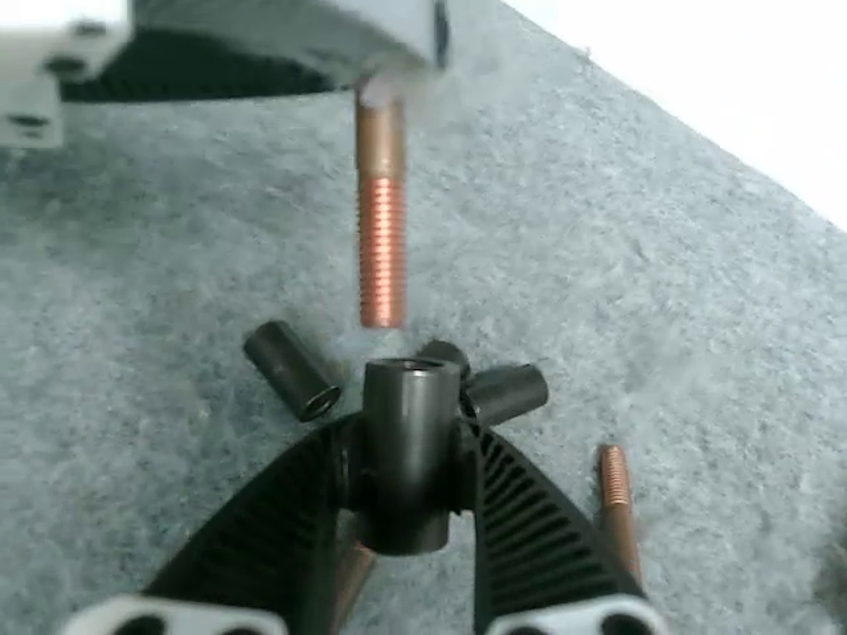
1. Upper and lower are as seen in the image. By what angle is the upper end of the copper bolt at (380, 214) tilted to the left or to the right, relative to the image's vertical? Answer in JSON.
{"direction": "left", "degrees": 1}
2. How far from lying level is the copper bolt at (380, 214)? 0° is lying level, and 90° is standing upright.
37°
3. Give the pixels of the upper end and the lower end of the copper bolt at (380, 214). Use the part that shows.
(377, 93) and (383, 327)
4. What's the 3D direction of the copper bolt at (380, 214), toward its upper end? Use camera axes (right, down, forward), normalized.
(-0.02, -1.00, -0.01)
